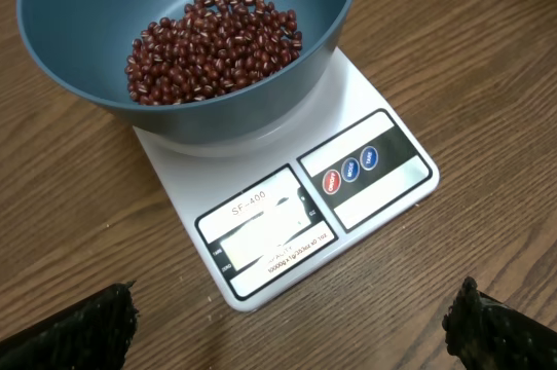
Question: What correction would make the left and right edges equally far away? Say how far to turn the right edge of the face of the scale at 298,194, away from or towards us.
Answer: 0°.

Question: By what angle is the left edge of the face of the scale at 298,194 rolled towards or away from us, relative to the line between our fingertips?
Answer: 0°.

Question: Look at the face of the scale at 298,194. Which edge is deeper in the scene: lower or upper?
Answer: The upper edge.

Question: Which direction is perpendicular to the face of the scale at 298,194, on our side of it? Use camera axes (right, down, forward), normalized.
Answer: x=-0.06, y=-0.29, z=-0.96

